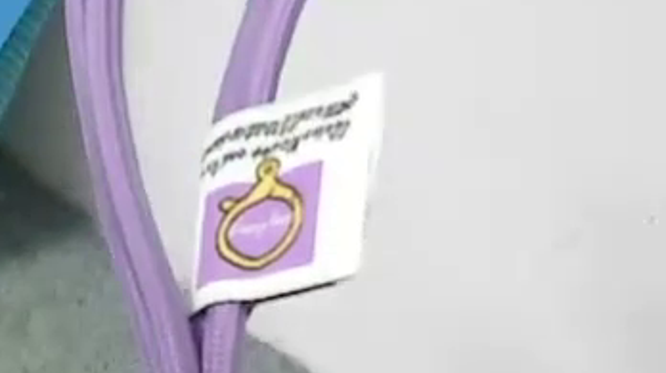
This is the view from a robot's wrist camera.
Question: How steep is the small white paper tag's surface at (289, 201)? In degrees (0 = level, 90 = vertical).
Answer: 52°.

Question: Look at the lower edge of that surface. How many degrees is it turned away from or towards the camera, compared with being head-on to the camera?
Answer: Towards the camera by 20°.

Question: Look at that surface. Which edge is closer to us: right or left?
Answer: The right edge.

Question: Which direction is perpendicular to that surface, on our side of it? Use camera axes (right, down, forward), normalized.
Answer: x=-0.43, y=-0.32, z=-0.84

